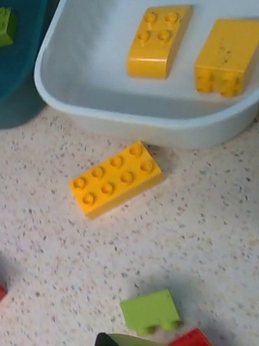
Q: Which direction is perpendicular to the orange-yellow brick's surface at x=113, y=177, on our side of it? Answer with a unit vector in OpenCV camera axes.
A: x=-0.16, y=-0.37, z=-0.92
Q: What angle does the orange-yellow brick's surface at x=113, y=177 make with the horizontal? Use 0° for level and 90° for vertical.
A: 1 degree.
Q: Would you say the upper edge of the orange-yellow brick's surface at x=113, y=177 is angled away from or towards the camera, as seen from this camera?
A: Away.
